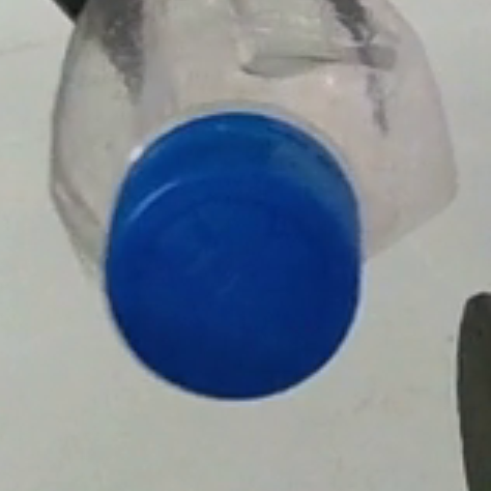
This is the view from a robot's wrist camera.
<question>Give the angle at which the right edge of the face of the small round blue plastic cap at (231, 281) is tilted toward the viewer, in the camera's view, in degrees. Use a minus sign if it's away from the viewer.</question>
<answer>3</answer>
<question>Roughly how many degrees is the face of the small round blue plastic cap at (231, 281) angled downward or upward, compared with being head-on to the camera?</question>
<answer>downward by 17 deg</answer>
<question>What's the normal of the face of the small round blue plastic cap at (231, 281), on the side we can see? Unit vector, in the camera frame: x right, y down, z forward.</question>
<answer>(-0.04, 0.26, -0.96)</answer>
